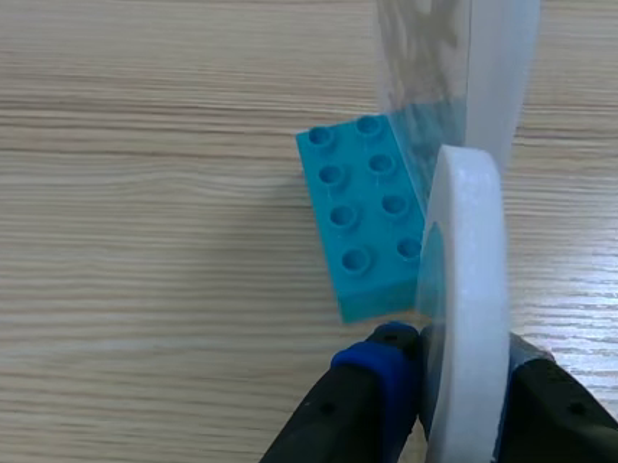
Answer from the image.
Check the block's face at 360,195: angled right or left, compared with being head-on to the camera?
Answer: left
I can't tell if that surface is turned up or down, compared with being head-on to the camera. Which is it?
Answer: up
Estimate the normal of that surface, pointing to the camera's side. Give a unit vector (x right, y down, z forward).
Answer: (-0.23, -0.50, -0.83)
